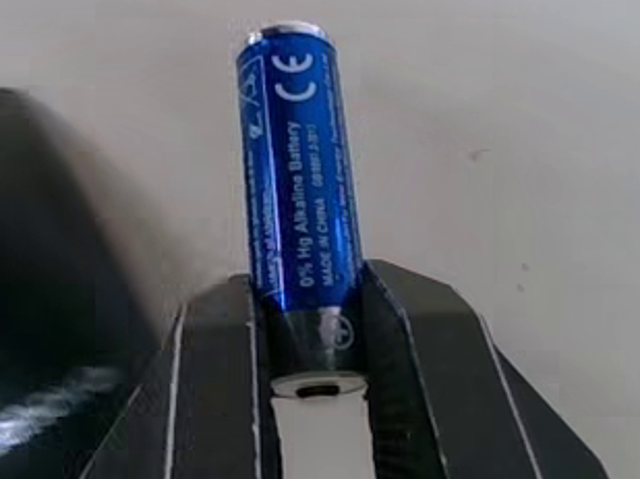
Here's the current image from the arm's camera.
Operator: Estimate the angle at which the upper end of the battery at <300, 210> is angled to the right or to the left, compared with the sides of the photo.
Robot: Left by 4°.
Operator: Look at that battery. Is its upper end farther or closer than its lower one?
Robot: Farther.
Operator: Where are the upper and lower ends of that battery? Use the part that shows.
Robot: <286, 22> and <315, 396>
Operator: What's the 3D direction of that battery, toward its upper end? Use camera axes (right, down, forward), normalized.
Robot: [-0.08, -0.90, 0.42]
